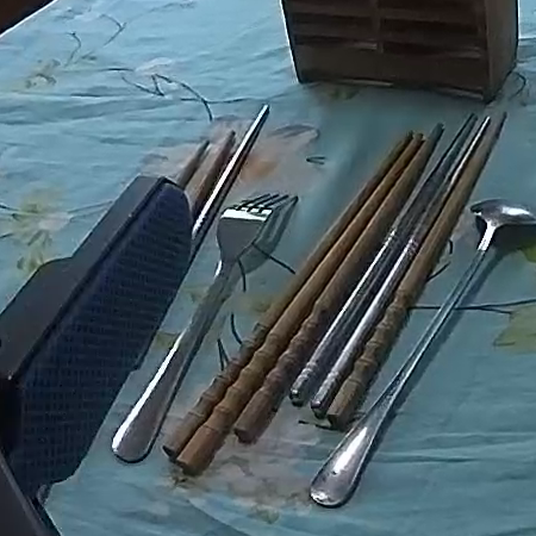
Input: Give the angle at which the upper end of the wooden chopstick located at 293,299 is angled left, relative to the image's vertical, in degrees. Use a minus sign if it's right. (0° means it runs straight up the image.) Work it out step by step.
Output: Ends: upper 416,135; lower 171,459
Result: -37
